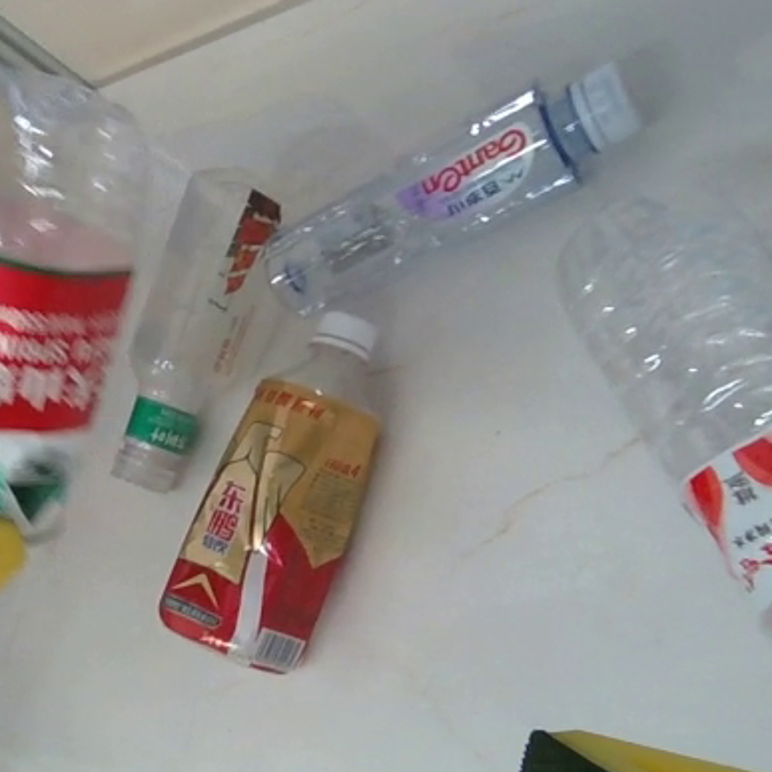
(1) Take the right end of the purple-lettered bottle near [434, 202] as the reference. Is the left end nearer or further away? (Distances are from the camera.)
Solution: Further away.
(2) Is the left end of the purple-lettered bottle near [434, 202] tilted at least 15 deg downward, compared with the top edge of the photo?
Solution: Yes.
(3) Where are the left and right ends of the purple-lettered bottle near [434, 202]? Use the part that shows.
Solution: [274, 288] and [630, 96]
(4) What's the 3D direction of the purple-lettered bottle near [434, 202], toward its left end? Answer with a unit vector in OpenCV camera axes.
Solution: [-0.83, 0.31, 0.47]
